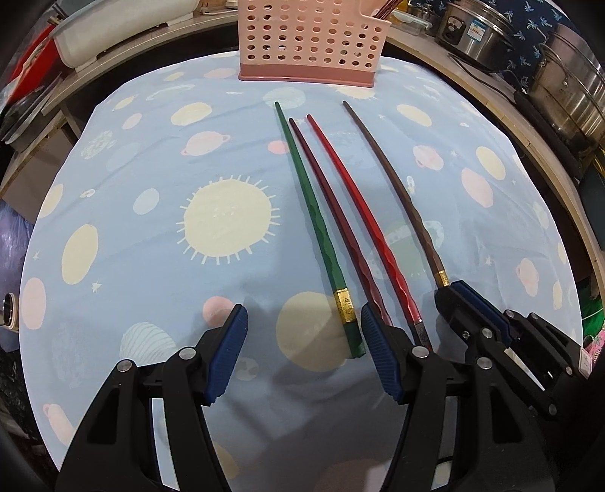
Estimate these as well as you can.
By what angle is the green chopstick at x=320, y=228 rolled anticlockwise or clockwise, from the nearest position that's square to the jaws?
18° anticlockwise
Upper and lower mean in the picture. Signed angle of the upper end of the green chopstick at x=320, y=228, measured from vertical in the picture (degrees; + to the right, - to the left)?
-18
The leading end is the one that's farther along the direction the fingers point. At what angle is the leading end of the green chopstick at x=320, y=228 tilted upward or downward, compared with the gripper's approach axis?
50° up
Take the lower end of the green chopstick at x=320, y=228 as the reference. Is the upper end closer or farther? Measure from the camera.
farther
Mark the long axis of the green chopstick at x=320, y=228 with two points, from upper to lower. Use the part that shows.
x=276, y=101 and x=359, y=357
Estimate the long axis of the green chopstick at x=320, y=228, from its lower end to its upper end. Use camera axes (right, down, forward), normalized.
(-0.24, -0.88, 0.41)
